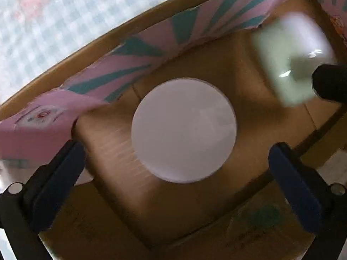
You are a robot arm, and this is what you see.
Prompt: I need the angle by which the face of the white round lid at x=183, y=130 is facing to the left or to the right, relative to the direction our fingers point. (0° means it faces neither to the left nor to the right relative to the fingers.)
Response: Right by 3°

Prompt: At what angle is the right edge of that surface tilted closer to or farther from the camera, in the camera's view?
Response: Farther by 5°

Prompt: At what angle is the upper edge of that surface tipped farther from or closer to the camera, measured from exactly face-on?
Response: Closer by 6°

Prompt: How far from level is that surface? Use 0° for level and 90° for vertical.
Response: 1°

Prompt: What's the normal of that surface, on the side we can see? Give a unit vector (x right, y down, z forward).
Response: [0.04, 0.11, -0.99]

